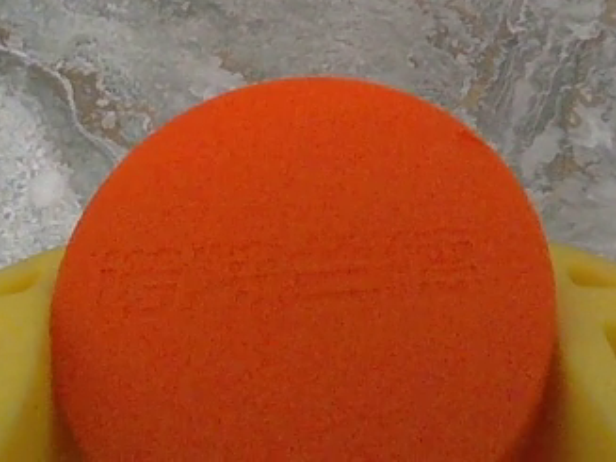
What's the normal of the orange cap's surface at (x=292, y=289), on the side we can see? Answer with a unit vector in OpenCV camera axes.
x=-0.07, y=-0.38, z=-0.92
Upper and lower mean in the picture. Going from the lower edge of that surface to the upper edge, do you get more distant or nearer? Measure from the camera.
more distant
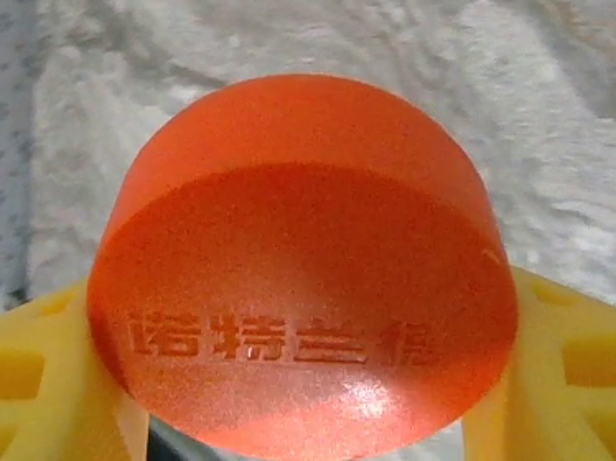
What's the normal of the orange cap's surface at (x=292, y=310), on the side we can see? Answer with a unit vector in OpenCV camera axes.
x=-0.01, y=0.62, z=-0.79
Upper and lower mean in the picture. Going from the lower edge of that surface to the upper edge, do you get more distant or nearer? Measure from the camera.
nearer
